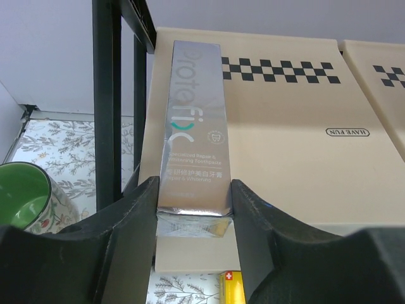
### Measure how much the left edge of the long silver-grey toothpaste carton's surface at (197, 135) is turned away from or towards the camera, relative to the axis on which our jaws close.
towards by 6 degrees

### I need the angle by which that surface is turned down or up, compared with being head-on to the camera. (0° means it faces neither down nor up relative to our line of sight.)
up by 40 degrees

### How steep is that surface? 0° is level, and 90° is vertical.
2 degrees

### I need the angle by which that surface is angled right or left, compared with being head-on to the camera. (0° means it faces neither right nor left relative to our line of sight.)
right by 7 degrees

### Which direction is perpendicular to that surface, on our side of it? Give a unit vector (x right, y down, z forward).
x=0.11, y=-0.59, z=-0.80

